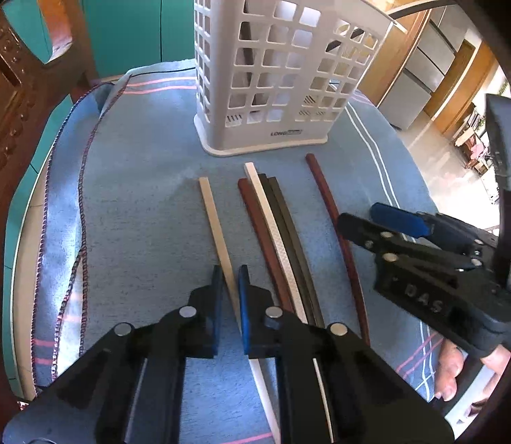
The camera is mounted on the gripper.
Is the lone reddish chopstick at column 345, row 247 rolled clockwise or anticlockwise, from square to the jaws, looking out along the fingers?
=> anticlockwise
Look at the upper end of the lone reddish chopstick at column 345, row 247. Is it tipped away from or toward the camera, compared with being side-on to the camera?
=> away from the camera
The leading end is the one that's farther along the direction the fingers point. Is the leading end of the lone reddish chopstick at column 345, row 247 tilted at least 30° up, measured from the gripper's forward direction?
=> yes
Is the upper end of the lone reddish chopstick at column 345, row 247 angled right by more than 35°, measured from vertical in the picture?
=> no
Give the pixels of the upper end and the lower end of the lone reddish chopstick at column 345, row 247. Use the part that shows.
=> column 308, row 153 and column 366, row 345
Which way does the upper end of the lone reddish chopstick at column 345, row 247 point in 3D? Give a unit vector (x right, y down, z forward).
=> x=-0.21, y=-0.90, z=0.38
